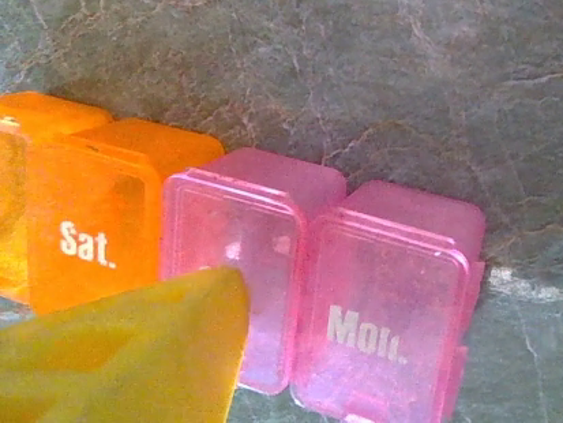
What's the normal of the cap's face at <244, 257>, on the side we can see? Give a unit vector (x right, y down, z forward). [-0.47, 0.34, -0.81]
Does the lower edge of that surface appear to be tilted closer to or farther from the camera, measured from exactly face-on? Farther
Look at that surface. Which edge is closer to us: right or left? Right
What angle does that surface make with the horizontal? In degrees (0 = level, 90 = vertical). 2 deg
